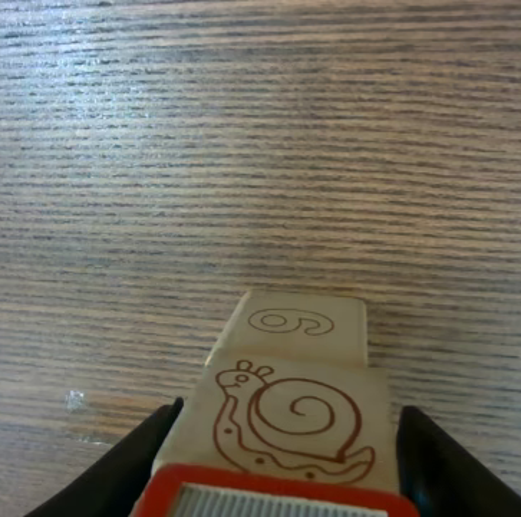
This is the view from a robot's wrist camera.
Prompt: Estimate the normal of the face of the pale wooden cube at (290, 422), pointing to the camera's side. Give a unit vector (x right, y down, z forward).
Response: [0.01, -0.93, -0.37]

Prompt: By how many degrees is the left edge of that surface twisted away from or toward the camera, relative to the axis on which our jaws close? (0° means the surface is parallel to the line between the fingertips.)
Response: toward the camera by 2 degrees

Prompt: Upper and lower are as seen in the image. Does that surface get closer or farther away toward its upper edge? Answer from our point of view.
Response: farther away

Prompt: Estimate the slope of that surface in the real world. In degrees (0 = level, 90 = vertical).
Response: 87 degrees

